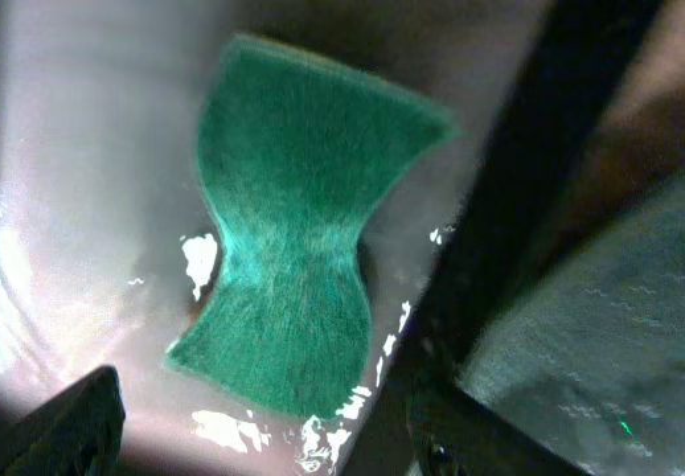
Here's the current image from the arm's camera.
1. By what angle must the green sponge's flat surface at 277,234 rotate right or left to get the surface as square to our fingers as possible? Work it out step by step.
Normal (right, down, forward): x=0.04, y=0.36, z=-0.93
Fingers: x=-0.16, y=-0.44, z=0.89
Result: Turn it 7° right.
